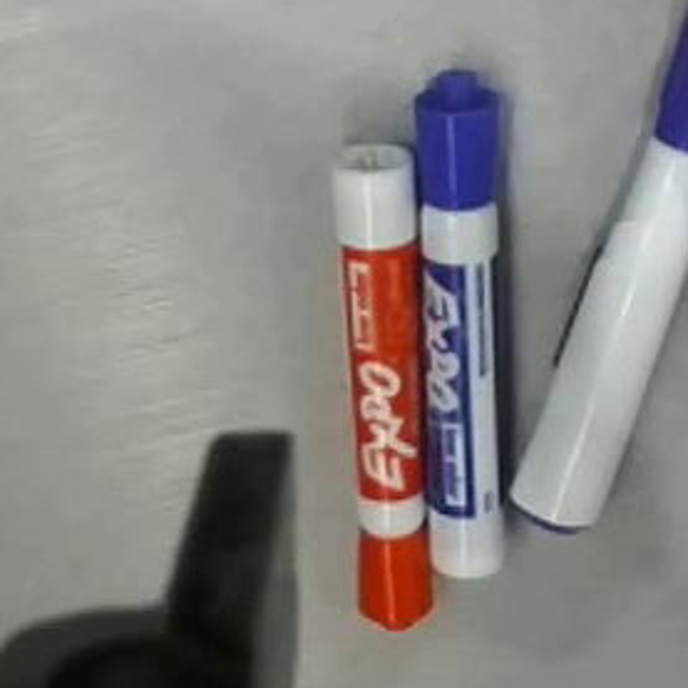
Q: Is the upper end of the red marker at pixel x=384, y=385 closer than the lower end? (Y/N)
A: Y
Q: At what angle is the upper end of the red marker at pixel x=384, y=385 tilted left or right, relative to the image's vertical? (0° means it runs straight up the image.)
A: Left by 2°.
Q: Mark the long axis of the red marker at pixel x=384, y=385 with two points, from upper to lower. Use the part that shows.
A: x=374, y=144 and x=394, y=629
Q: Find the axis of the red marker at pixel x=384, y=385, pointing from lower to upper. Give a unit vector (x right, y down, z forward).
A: (-0.05, -0.88, -0.48)
